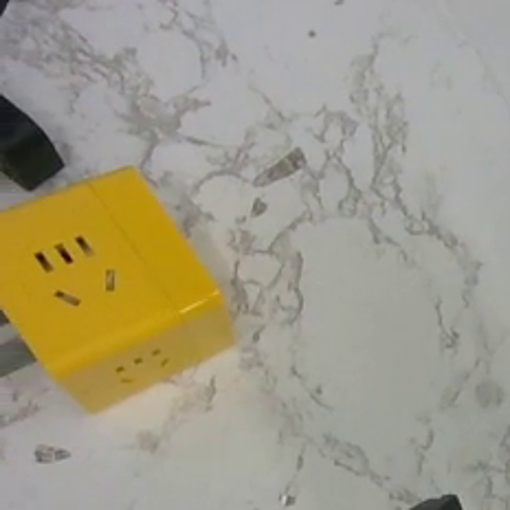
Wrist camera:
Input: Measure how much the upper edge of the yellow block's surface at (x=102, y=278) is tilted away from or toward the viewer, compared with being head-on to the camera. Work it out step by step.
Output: Normal (right, down, forward): [-0.03, -0.37, -0.93]
Result: Away from the viewer by 20°
